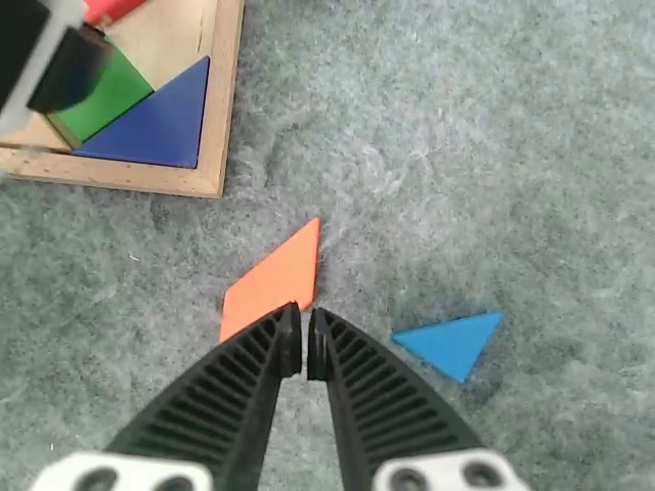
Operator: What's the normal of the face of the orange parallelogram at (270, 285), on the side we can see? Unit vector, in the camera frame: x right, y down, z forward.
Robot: x=0.02, y=-0.18, z=-0.98
